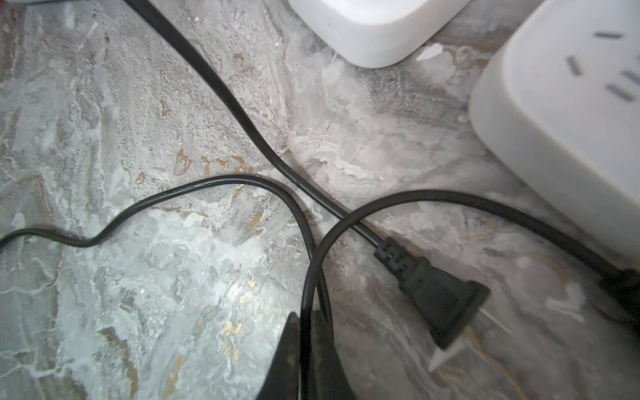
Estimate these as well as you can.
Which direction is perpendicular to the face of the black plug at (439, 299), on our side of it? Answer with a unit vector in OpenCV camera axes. x=-0.33, y=-0.16, z=-0.93
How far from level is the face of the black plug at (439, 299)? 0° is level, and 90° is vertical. 8°
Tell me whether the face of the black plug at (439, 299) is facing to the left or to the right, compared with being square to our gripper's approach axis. to the left
